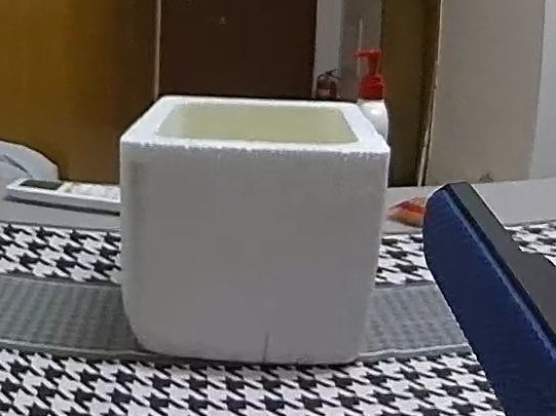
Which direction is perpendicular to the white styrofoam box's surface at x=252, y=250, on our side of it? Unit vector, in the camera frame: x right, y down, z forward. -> x=0.02, y=0.34, z=-0.94
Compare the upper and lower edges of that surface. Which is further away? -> The lower edge.
